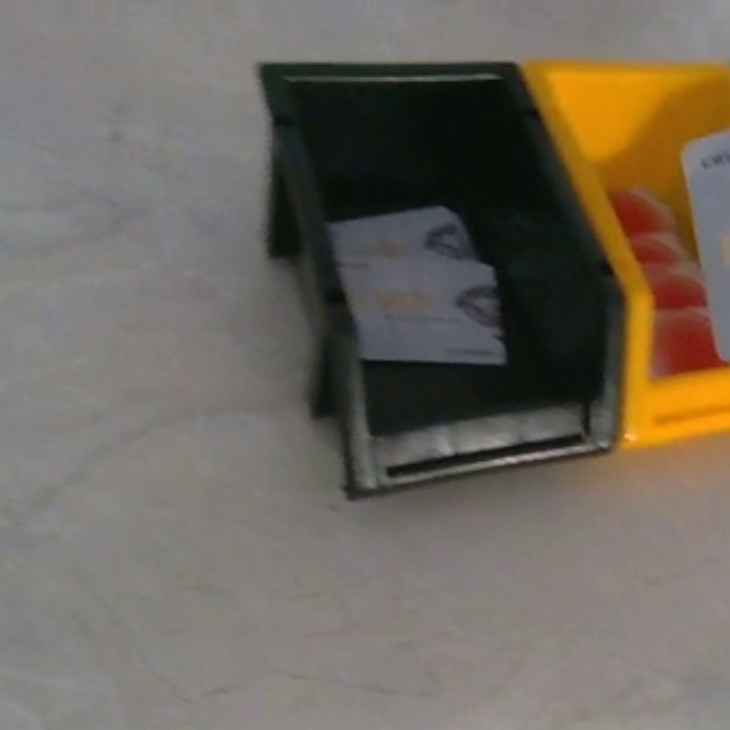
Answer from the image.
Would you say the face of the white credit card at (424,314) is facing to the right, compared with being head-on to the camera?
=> Yes
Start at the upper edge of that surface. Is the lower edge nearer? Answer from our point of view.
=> Yes
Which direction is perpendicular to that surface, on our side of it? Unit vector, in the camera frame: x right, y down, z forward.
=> [0.14, -0.50, -0.85]
